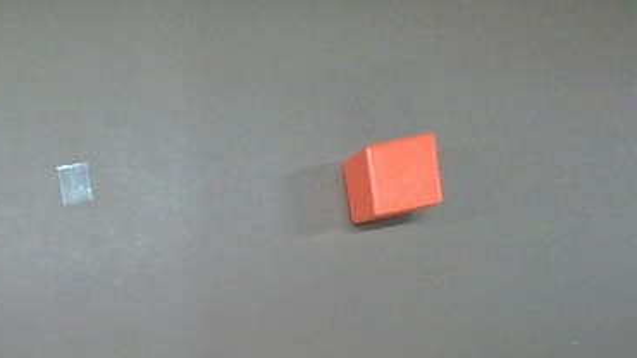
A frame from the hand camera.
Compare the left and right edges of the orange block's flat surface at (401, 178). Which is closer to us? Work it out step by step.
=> Normal (right, down, forward): (0.30, -0.13, -0.94)
Result: the left edge
